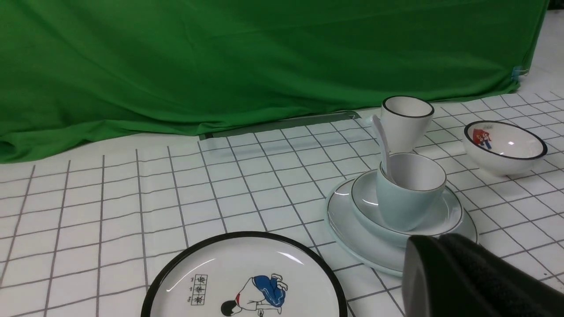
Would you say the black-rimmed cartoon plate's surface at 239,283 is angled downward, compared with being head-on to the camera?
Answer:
No.
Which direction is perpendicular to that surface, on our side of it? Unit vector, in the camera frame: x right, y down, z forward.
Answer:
[0.05, -0.82, -0.58]
